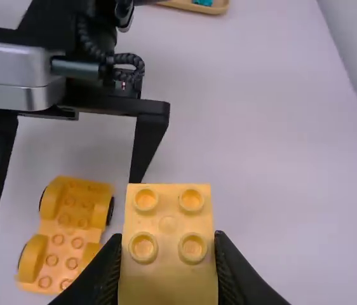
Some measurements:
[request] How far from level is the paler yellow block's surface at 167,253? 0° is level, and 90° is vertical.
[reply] 11 degrees.
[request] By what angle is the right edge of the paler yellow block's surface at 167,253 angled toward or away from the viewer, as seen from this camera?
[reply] Away by 1 degree.
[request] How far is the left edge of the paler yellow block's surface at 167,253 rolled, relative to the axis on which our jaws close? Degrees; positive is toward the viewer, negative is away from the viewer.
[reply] 1
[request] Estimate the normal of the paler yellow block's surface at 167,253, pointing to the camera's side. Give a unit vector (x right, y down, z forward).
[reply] [0.05, -0.39, -0.92]
